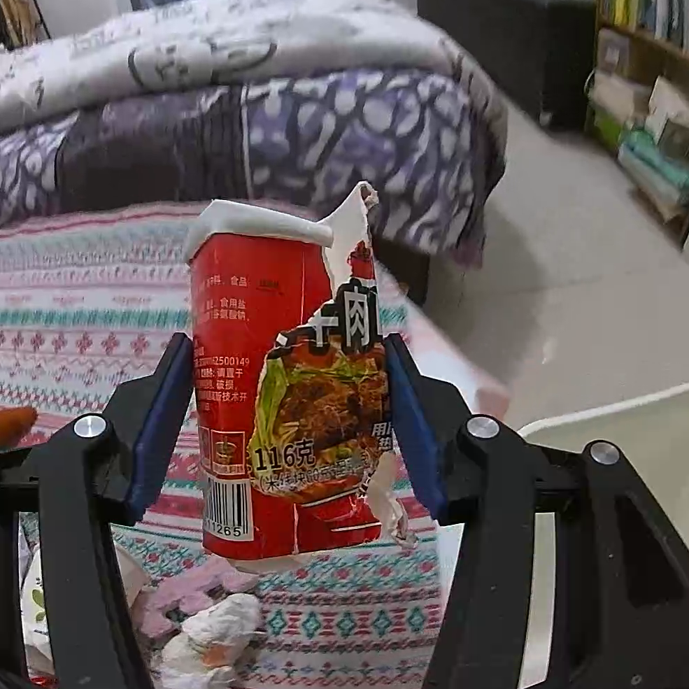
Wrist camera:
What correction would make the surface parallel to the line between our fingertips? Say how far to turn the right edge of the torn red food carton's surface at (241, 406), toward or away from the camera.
turn it 9 degrees toward the camera

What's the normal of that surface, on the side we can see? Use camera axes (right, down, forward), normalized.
(0.27, -0.08, -0.96)

